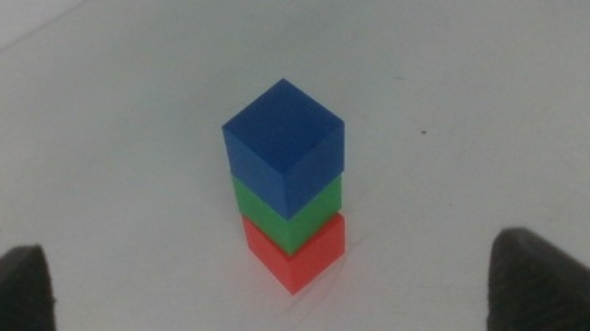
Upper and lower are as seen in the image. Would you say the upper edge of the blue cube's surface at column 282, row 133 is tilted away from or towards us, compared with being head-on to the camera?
away from us
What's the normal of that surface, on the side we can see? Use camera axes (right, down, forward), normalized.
[-0.05, -0.48, -0.87]
